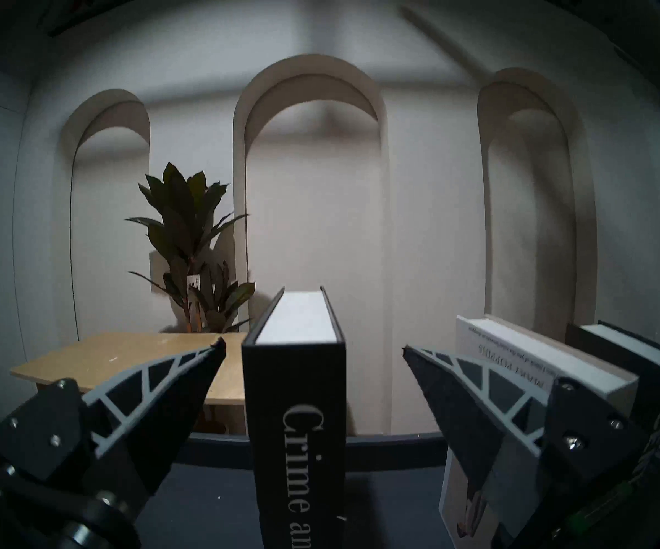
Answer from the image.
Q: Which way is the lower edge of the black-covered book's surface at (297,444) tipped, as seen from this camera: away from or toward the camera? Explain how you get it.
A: Normal (right, down, forward): (0.09, 0.10, -0.99)
Result: away
